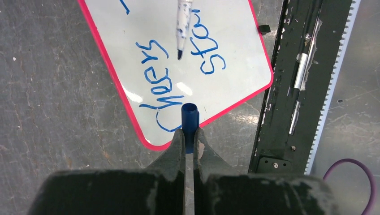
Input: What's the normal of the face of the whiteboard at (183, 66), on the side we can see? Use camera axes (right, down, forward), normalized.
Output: x=0.53, y=-0.07, z=-0.85
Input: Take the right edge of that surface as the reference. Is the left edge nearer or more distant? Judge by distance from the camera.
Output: Nearer.
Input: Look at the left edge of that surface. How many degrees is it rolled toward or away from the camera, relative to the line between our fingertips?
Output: Toward the camera by 33 degrees.
